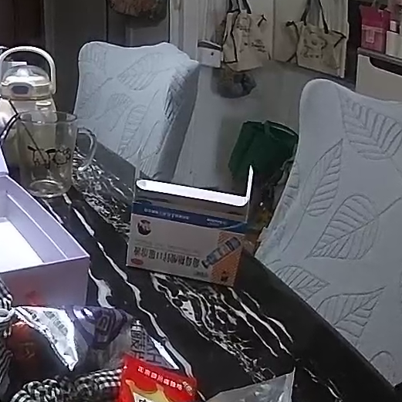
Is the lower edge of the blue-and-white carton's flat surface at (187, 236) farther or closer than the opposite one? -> farther
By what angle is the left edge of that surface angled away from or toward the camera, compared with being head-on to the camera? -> 4° away
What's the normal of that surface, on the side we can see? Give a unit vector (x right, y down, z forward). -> x=-0.03, y=0.30, z=-0.95
